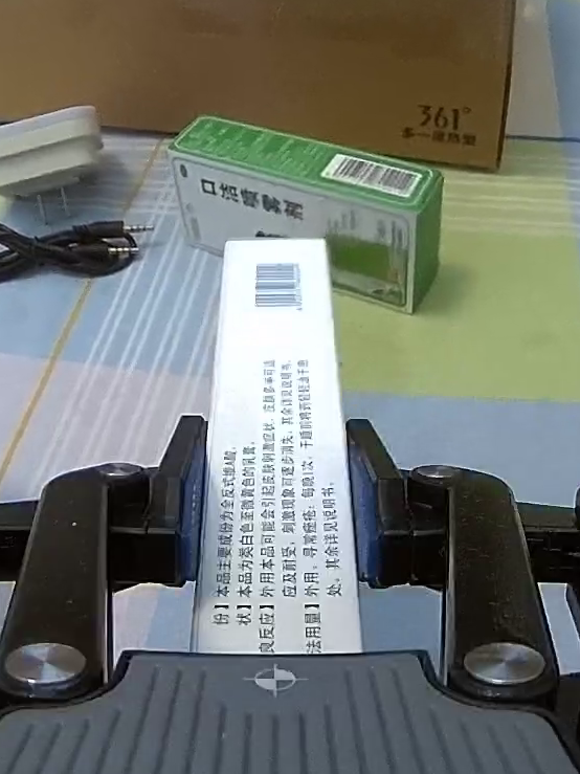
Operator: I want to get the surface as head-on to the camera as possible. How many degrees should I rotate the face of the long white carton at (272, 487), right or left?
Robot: turn it 2 deg right
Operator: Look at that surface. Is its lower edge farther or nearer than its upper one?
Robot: nearer
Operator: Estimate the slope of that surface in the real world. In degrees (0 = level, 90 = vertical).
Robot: 8 deg
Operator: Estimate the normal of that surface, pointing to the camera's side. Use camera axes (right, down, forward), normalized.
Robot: [-0.02, -0.68, -0.73]
